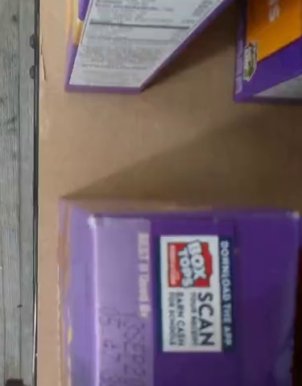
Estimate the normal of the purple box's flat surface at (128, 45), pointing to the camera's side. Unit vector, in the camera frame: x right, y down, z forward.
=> [-0.04, 1.00, 0.01]
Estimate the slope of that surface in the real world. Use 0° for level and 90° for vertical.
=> 90 degrees.
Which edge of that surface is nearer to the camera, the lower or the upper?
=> Upper.
